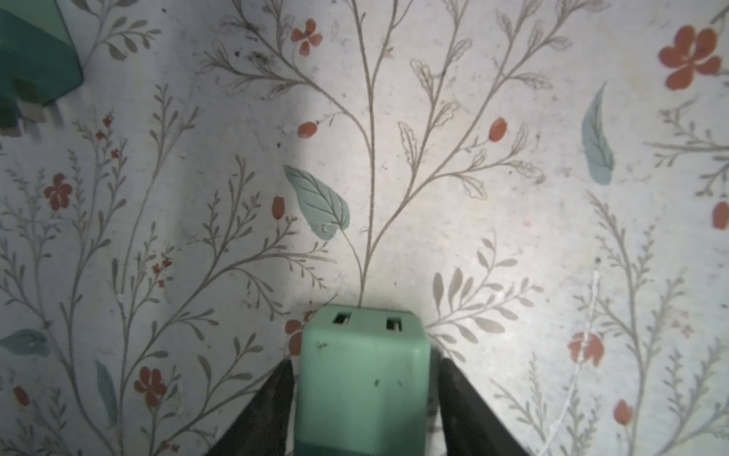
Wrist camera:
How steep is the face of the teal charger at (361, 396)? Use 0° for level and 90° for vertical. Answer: 7°
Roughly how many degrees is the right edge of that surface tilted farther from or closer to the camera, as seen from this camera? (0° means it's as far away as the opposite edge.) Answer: closer by 3°
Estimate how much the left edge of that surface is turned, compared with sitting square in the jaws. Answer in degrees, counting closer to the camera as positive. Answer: -3
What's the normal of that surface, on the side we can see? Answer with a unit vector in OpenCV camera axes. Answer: x=-0.04, y=-0.05, z=-1.00
